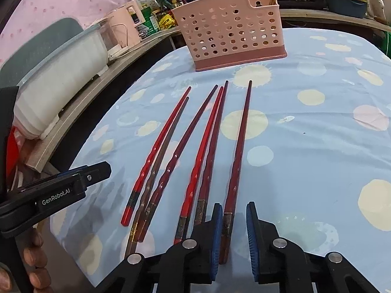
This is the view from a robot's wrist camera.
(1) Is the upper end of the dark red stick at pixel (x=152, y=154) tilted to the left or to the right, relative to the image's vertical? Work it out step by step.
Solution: Ends: upper (x=190, y=86); lower (x=123, y=225)
Result: right
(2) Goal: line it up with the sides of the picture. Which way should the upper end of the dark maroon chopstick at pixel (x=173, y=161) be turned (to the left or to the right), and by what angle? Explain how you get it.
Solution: Ends: upper (x=217, y=85); lower (x=138, y=241)
Result: turn it left by 27 degrees
